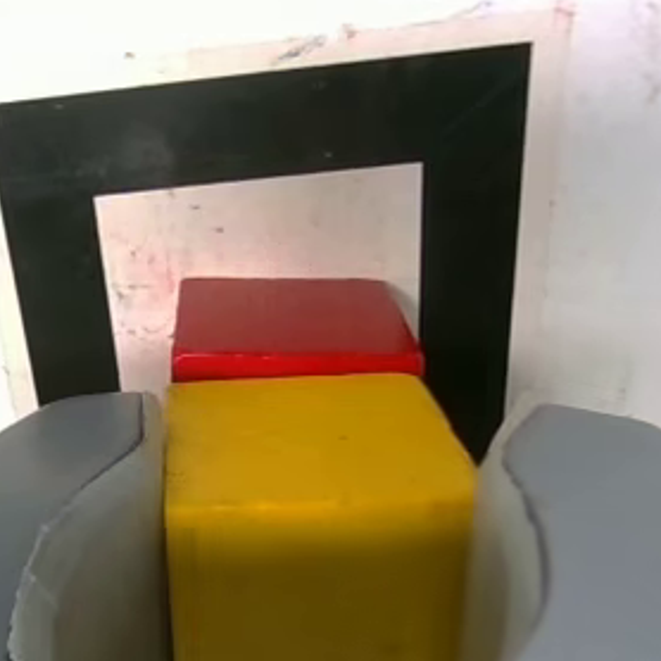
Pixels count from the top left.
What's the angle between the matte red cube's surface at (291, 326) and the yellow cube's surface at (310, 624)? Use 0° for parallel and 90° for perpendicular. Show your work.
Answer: Normal (right, down, forward): [0.06, -0.93, -0.36]
Other normal: [0.12, 0.26, -0.96]
Result: 84 degrees
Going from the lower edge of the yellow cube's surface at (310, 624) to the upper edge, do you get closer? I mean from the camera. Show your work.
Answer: Normal (right, down, forward): [0.12, 0.26, -0.96]
Result: Yes
